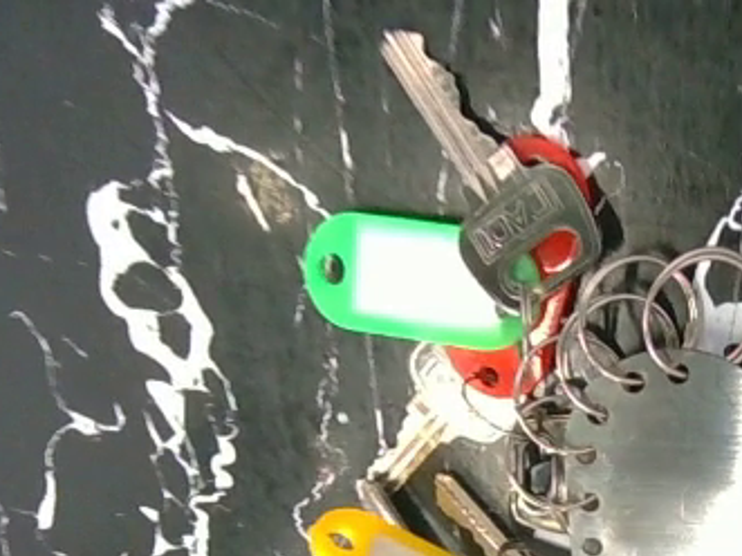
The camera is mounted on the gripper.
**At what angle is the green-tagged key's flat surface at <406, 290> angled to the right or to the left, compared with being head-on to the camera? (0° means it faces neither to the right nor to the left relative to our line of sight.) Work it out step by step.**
Normal (right, down, forward): [-0.52, 0.12, -0.84]
Result: Left by 30°.

